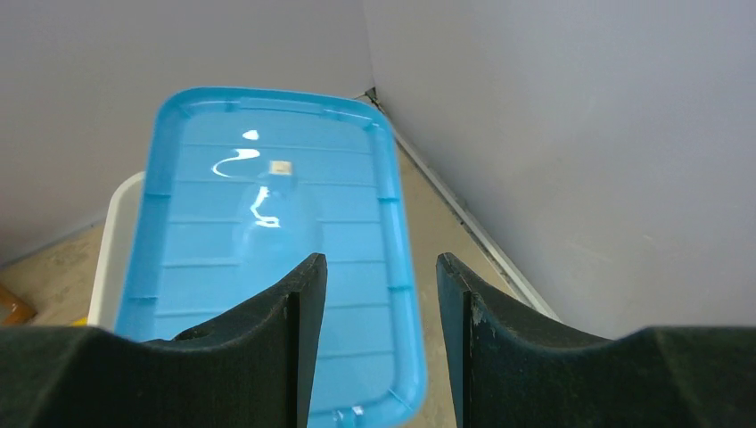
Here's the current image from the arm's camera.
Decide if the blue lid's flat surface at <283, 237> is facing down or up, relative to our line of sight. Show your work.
Normal (right, down, forward): x=0.15, y=-0.44, z=-0.89
Result: up

